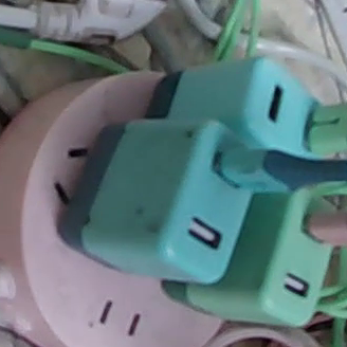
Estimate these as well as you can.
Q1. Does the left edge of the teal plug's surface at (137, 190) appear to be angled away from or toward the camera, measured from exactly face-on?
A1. away

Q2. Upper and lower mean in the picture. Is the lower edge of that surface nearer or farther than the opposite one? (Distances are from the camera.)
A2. nearer

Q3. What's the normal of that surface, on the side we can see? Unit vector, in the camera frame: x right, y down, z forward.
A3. [-0.61, -0.41, -0.67]

